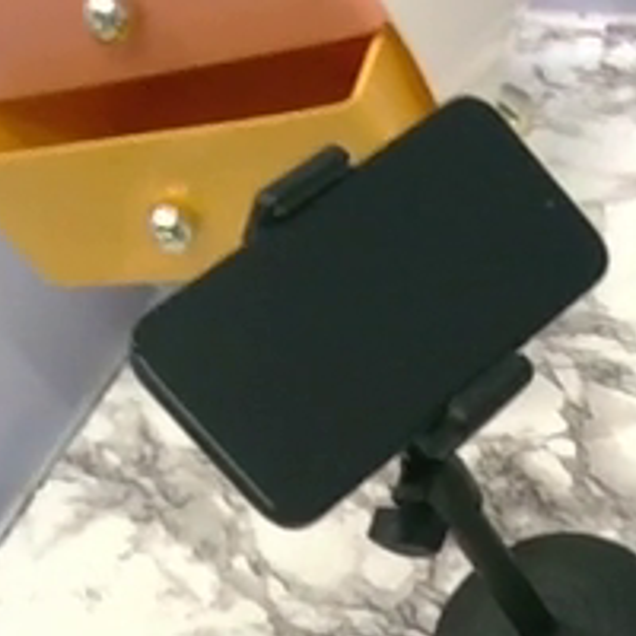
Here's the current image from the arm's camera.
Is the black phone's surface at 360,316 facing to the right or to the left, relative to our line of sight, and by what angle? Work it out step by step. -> Normal (right, down, forward): [0.25, -0.43, -0.87]
Result: Right by 18 degrees
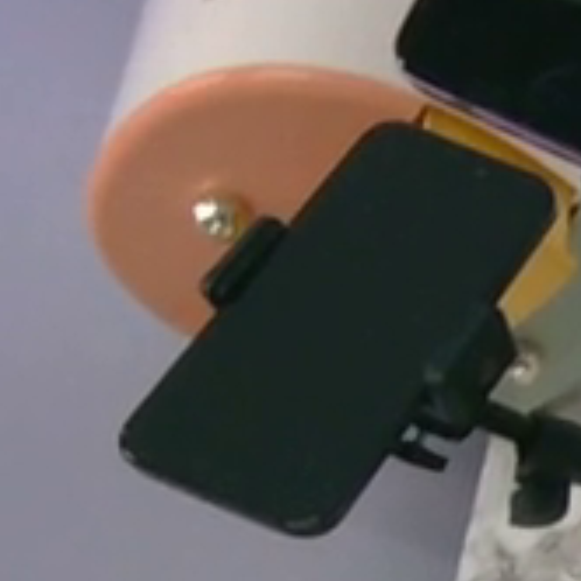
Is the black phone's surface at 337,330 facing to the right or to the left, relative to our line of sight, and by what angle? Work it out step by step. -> Normal (right, down, forward): [-0.31, -0.54, -0.78]
Result: Left by 20 degrees
